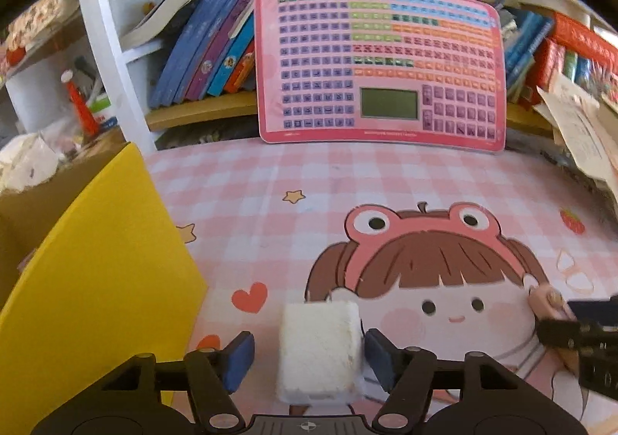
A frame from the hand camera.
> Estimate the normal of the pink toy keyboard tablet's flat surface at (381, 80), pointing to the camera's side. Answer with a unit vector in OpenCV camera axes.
x=-0.12, y=0.30, z=-0.95
